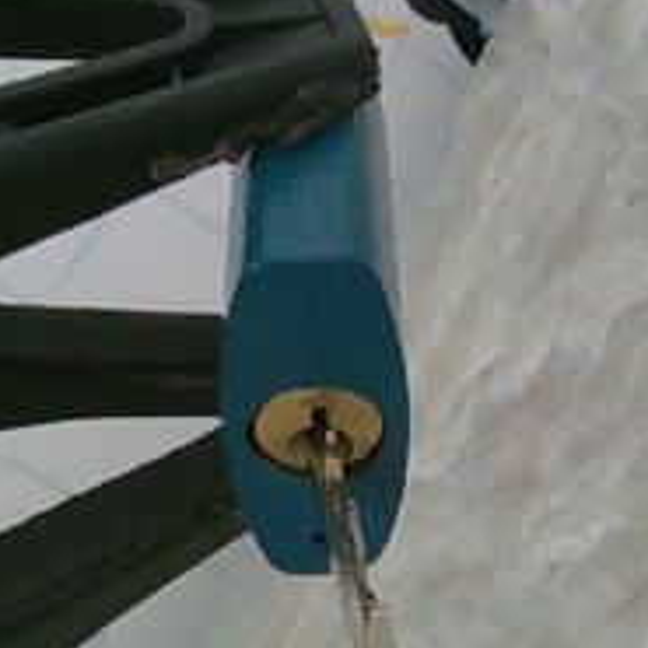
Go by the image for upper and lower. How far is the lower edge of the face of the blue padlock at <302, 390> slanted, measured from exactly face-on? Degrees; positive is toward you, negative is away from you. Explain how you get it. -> Normal (right, down, forward): [-0.01, 0.67, -0.74]
Result: -45
